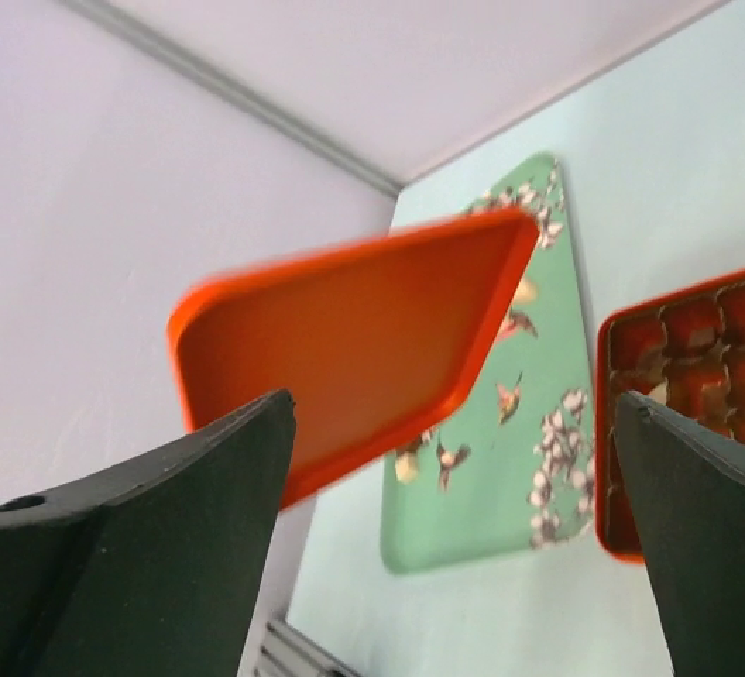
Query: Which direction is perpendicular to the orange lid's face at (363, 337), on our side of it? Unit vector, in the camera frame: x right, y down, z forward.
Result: [0.51, 0.69, -0.51]
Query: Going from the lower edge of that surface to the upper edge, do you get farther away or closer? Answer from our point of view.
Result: closer
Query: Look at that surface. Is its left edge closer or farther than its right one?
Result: closer
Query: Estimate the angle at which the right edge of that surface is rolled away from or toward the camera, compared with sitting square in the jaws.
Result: away by 36 degrees
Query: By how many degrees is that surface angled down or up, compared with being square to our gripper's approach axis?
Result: down by 8 degrees
